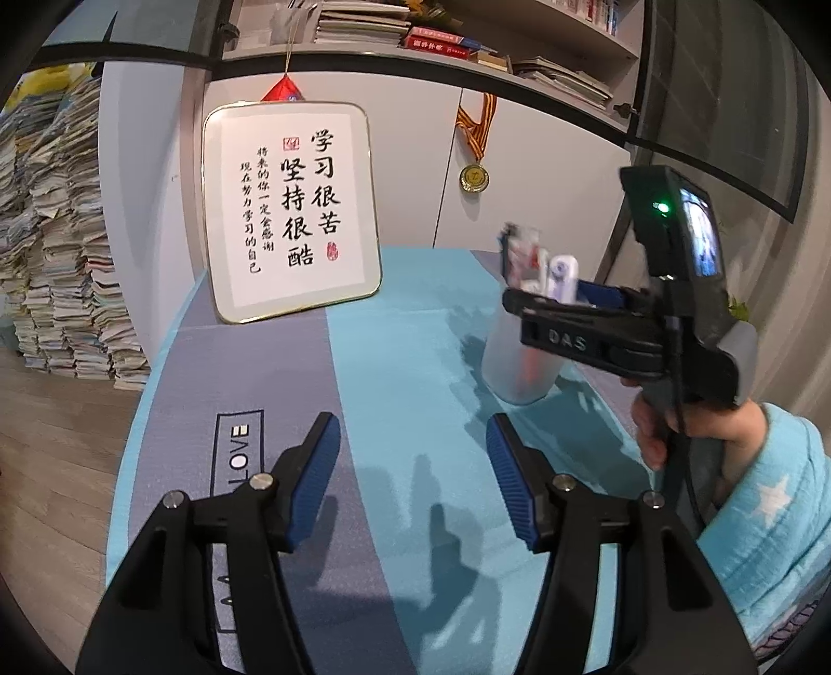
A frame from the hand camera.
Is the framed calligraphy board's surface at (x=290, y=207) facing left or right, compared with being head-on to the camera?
Right.
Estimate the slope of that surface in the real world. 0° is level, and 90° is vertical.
64 degrees.
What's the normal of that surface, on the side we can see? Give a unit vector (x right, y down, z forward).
x=0.53, y=0.19, z=-0.83
